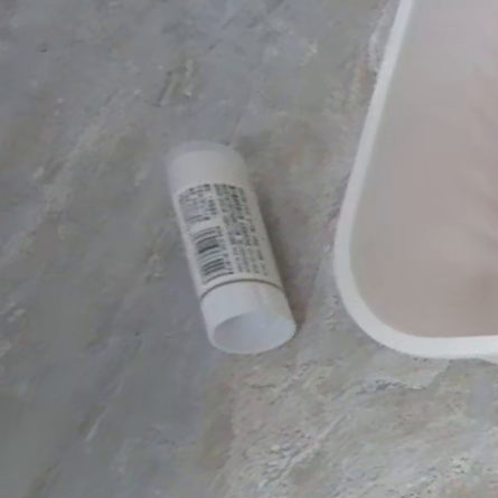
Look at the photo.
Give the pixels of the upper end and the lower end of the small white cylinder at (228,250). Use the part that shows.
(194,141) and (259,352)

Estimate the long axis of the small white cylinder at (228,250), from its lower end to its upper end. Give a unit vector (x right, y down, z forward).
x=-0.15, y=-0.73, z=0.67

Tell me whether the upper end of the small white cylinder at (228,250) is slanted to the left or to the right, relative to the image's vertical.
To the left.

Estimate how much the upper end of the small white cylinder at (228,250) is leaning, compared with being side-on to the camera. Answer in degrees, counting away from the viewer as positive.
42

